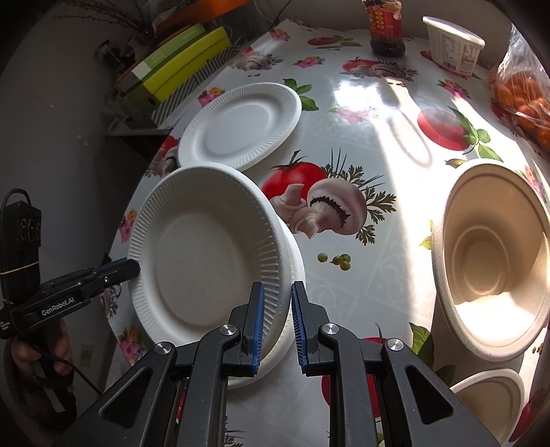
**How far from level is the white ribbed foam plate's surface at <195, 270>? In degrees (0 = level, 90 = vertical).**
15°.

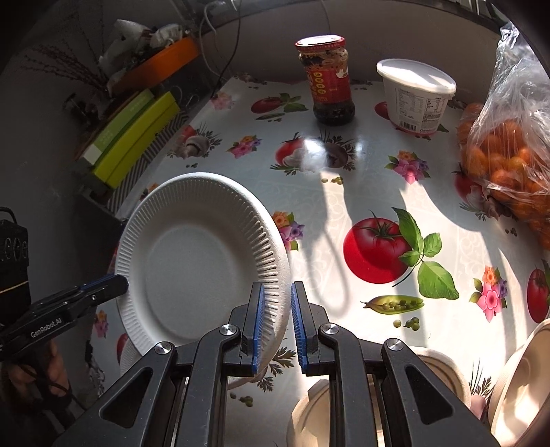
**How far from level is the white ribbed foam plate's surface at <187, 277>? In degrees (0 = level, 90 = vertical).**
17°.

